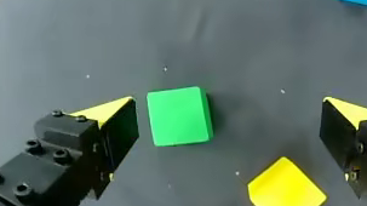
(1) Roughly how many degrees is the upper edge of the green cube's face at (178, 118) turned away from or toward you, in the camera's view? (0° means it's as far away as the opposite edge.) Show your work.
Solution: Normal (right, down, forward): [-0.21, -0.05, -0.98]
Result: 0 degrees
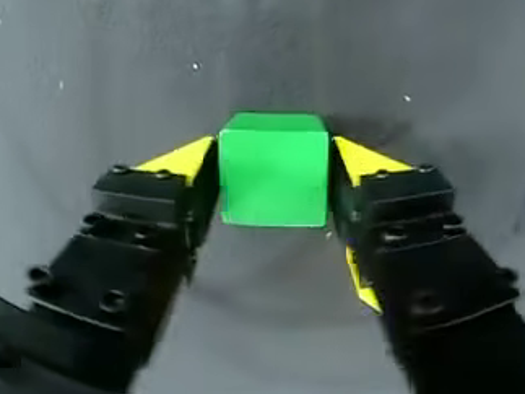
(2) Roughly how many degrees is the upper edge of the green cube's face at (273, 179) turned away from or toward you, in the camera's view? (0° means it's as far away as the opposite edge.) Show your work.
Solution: Normal (right, down, forward): [-0.12, 0.42, -0.90]
Result: Toward by 22 degrees
